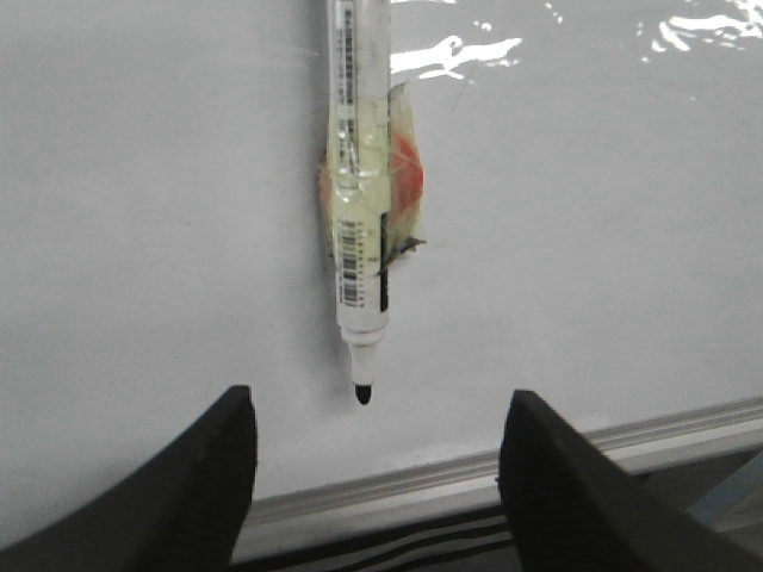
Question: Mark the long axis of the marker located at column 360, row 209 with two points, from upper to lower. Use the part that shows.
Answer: column 359, row 0 and column 360, row 404

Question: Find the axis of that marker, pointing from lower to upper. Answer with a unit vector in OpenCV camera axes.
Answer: x=0.01, y=-0.96, z=-0.29

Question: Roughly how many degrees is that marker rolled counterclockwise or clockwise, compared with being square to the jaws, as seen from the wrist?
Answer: Counterclockwise by 2°.

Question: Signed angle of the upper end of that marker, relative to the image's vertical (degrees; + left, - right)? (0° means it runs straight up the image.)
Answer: 0

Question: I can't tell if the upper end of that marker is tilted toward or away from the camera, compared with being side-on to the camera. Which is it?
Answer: Toward.

